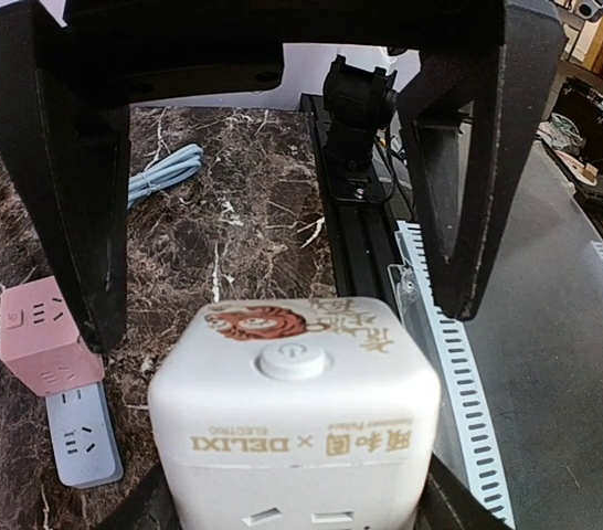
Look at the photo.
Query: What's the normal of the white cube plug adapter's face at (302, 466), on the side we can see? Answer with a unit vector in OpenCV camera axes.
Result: (0.03, 0.19, -0.98)
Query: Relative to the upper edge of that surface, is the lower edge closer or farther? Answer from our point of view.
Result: farther
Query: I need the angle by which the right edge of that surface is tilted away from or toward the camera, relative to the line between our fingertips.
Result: away by 1 degree
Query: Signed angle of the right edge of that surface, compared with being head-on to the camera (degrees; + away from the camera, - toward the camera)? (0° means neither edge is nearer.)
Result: 2
